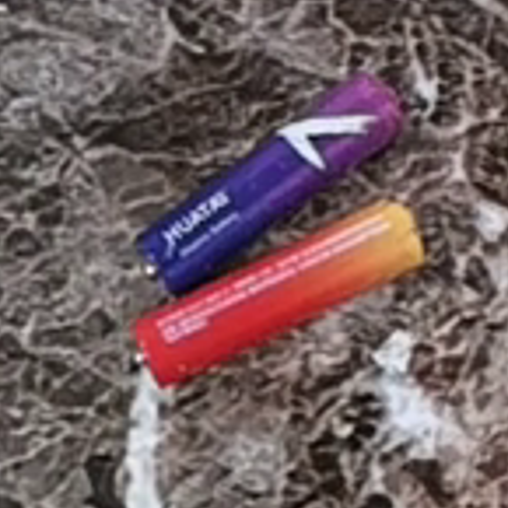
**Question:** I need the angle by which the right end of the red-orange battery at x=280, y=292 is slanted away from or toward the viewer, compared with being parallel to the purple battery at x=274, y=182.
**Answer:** Toward the viewer by 1°.

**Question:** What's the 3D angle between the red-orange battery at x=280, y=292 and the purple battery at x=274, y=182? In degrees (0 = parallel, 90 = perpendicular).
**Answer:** 10°.

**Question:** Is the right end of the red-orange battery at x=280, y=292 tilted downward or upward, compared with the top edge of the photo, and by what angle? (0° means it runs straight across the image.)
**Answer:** Upward by 26°.

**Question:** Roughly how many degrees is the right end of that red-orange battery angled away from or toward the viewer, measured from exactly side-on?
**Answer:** Away from the viewer by 7°.

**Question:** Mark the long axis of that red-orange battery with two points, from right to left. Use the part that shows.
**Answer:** x=416, y=225 and x=145, y=358

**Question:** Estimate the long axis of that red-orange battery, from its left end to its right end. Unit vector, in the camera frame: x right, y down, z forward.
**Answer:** (0.89, -0.44, 0.12)

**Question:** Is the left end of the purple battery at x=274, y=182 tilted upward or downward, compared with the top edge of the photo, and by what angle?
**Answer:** Downward by 37°.

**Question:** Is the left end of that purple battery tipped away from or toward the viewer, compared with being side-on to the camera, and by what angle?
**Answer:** Toward the viewer by 11°.

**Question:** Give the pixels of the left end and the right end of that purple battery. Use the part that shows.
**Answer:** x=154, y=271 and x=393, y=93

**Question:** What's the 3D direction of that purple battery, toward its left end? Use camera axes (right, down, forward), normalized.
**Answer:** (-0.80, 0.58, -0.14)

